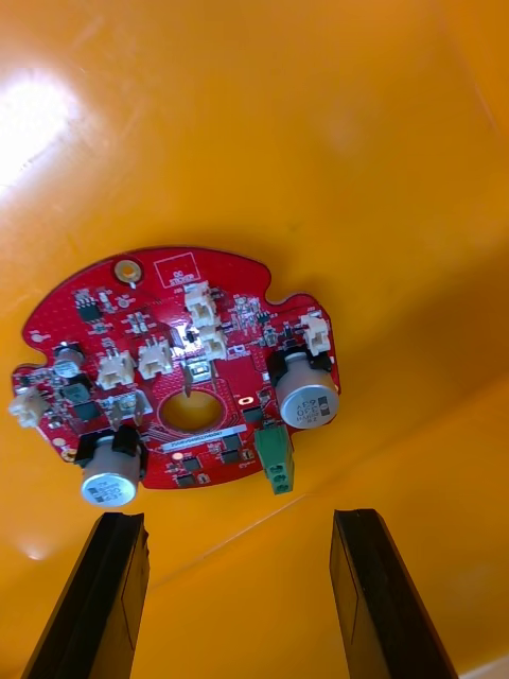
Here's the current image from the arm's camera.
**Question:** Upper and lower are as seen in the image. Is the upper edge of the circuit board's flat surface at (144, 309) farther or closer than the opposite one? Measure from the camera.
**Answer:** closer

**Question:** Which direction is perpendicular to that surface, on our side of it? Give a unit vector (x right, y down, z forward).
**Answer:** (0.12, 0.58, -0.81)

